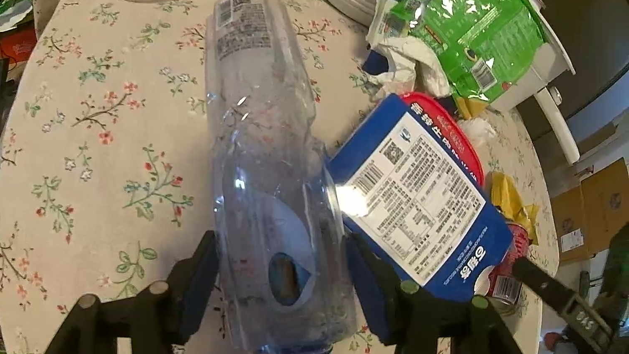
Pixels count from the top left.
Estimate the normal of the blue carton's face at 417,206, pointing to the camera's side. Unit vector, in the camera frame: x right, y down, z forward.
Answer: [0.08, -0.07, -0.99]
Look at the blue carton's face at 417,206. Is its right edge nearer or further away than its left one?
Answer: further away
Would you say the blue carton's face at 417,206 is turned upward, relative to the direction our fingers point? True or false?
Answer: true
